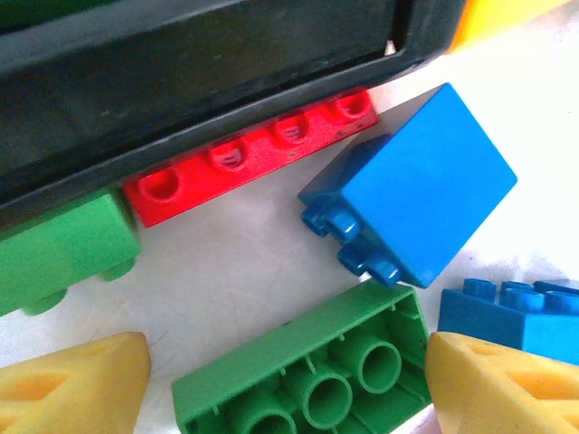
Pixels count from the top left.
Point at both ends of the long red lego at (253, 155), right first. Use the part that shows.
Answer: (373, 103) and (133, 208)
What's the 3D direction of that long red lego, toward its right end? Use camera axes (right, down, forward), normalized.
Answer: (0.87, -0.43, 0.23)
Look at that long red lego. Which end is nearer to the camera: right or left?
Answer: Left
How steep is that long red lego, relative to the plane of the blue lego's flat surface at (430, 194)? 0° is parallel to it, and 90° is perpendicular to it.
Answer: 1 degree
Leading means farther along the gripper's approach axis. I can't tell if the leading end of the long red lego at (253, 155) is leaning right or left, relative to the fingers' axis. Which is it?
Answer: Right
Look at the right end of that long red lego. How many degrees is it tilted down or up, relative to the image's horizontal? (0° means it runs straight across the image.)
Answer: 24 degrees up
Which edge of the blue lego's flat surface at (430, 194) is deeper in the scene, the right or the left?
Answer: Right
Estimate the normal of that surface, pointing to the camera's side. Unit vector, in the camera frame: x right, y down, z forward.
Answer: (0.27, 0.02, -0.96)
